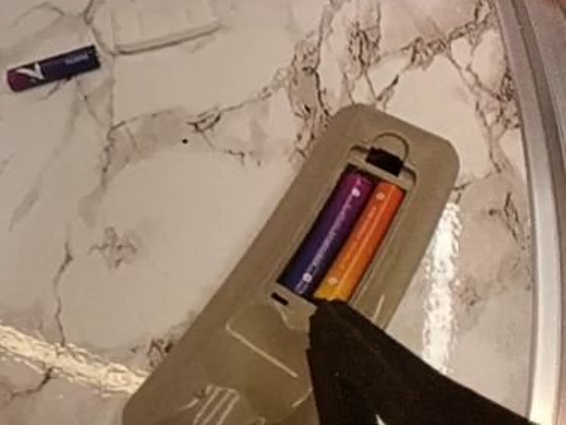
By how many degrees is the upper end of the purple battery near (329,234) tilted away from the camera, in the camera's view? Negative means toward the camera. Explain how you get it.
Ends: upper (362,174); lower (293,292)
Axis, lower to upper (right, down, forward): x=0.50, y=-0.78, z=0.38
Result: 24

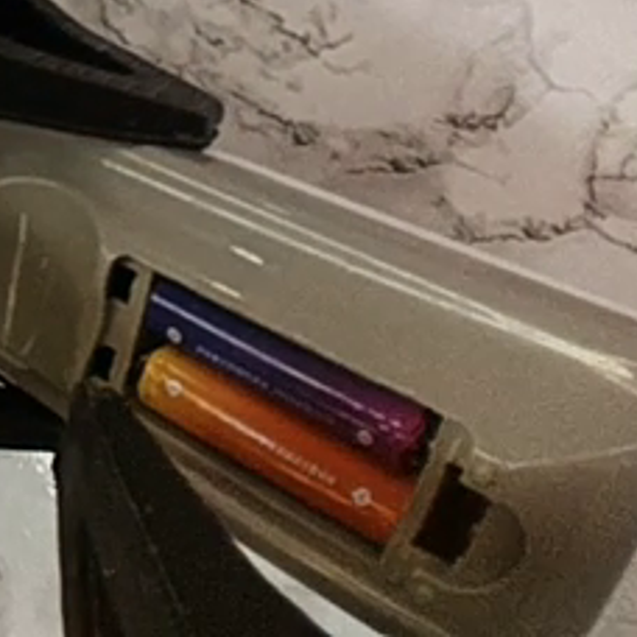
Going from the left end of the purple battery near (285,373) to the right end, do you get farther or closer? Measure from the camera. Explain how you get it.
Ends: right (425,447); left (146,297)
Axis, left to right (right, down, forward): x=0.83, y=0.42, z=-0.38
Result: Closer

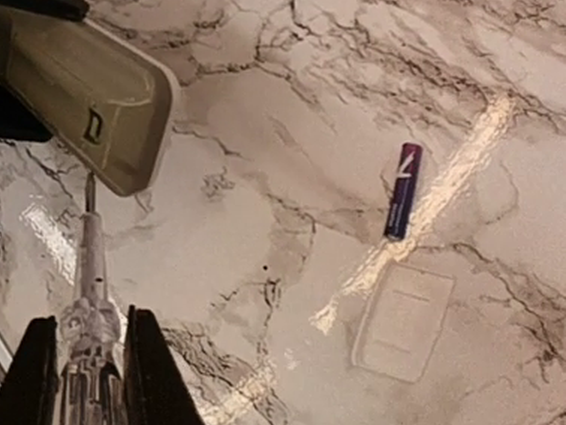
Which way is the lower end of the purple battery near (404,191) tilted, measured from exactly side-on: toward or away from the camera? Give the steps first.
Ends: lower (392,239); upper (413,143)
Axis, upper to lower (right, down, forward): x=-0.27, y=0.96, z=-0.12
Result: Toward

